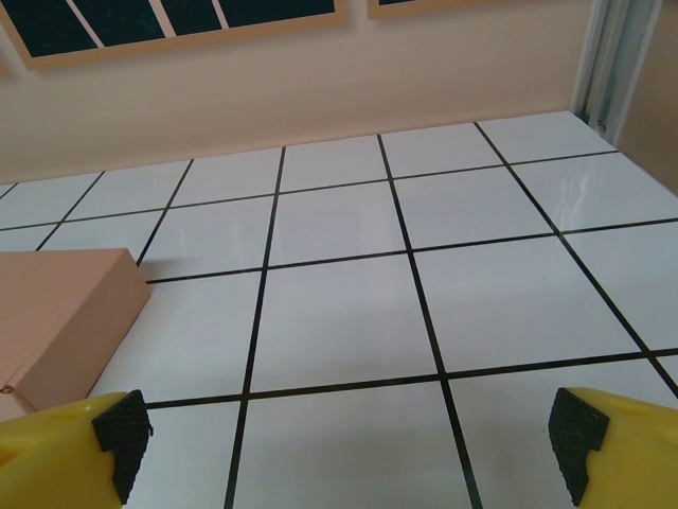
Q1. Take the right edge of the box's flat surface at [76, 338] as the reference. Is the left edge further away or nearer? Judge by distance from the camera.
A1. Nearer

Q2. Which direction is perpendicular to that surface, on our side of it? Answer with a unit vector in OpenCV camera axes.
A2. x=0.98, y=-0.06, z=-0.17

